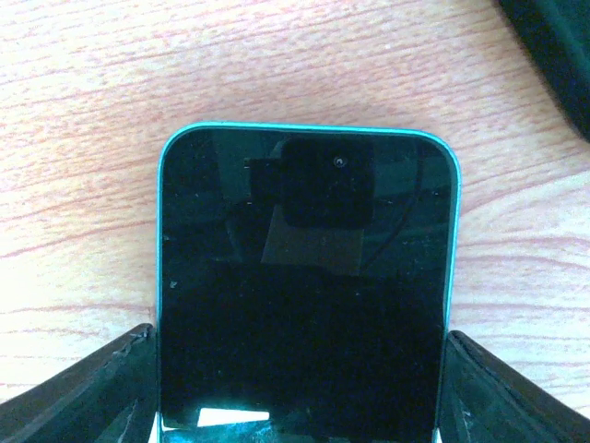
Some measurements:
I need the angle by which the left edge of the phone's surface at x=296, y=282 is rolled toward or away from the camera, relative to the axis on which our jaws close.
0 degrees
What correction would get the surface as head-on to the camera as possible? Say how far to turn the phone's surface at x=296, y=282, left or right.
turn it 1 degree right
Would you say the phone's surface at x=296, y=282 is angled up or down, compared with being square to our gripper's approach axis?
up
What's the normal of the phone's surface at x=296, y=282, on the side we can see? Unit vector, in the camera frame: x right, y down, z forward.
x=-0.02, y=0.07, z=-1.00
